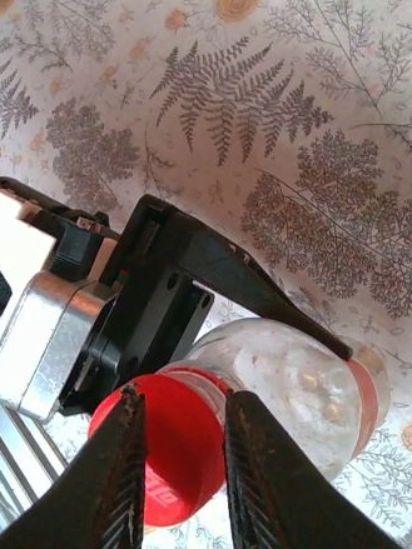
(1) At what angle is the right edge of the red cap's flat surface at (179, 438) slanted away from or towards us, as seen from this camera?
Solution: 2° away
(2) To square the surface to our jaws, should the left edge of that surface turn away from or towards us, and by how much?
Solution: turn it 2° away from us
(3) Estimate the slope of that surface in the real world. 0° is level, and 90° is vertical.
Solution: 32°
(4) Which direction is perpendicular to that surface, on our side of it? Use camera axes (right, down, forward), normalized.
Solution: (0.08, -0.35, -0.93)
